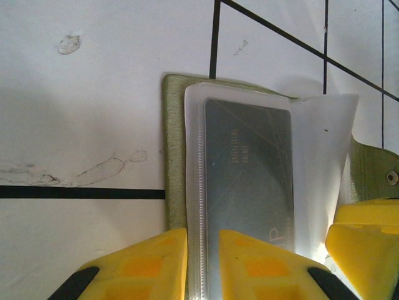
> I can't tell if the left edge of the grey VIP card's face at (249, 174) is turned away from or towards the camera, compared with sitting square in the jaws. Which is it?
Towards the camera.
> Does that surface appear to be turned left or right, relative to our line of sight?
Right.
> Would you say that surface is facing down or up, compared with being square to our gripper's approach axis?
Up.
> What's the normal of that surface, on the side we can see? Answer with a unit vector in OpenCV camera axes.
[0.52, -0.05, -0.85]
